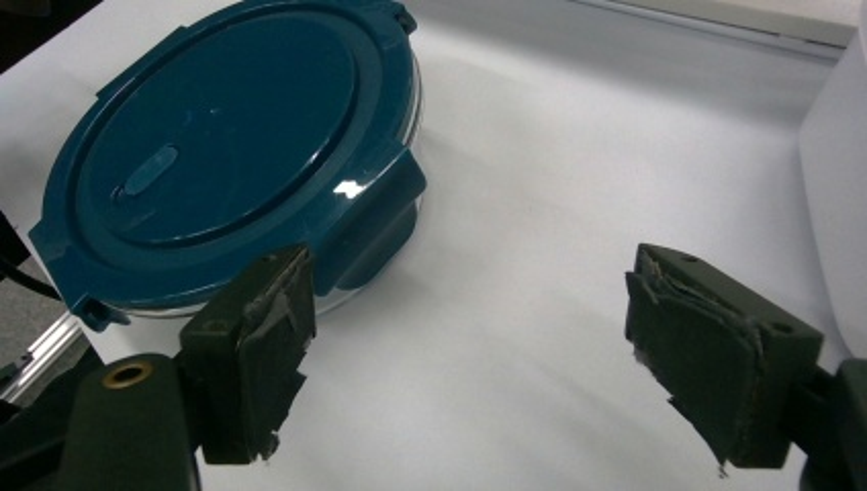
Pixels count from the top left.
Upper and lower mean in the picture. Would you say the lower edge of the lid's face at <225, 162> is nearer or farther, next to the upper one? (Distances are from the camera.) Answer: nearer
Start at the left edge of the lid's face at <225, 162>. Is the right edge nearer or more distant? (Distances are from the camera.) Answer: nearer
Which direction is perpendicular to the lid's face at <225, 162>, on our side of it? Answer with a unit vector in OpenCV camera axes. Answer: x=-0.24, y=-0.46, z=-0.86
